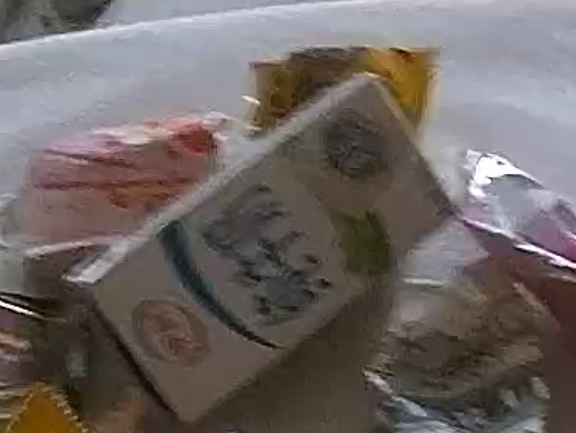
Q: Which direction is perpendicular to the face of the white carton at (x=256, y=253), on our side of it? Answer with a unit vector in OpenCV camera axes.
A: x=0.35, y=-0.06, z=-0.93
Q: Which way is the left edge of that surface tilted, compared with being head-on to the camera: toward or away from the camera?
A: toward
